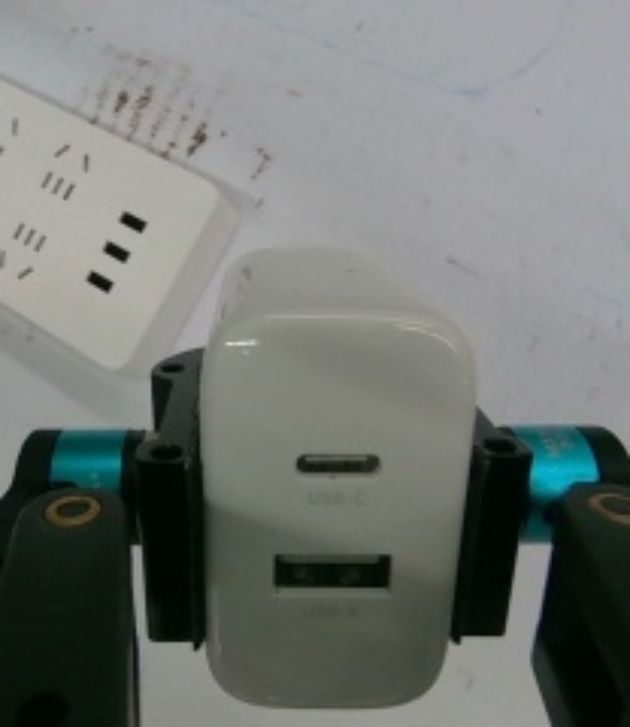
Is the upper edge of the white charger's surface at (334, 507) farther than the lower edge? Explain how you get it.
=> Normal (right, down, forward): (0.10, 0.29, -0.95)
Result: No
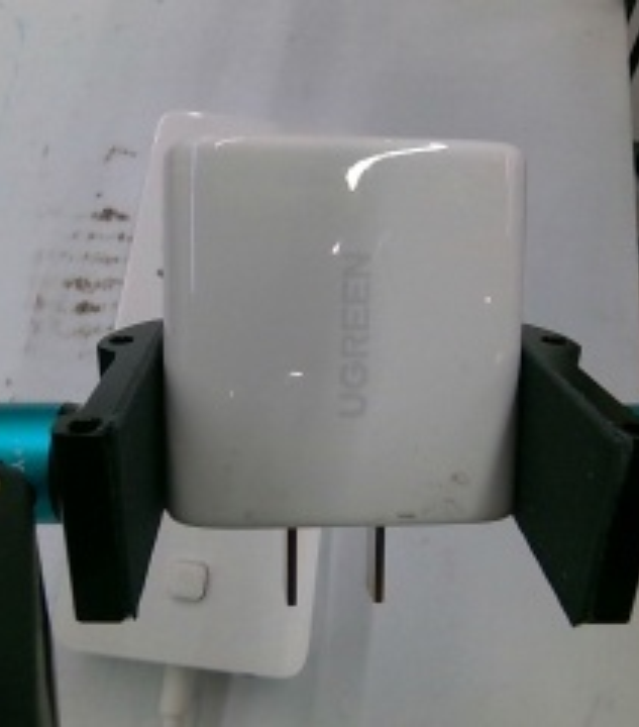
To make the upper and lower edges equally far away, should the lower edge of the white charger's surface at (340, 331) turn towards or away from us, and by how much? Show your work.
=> Normal (right, down, forward): (0.10, 0.13, -0.99)
Result: Turn it 5 degrees towards us
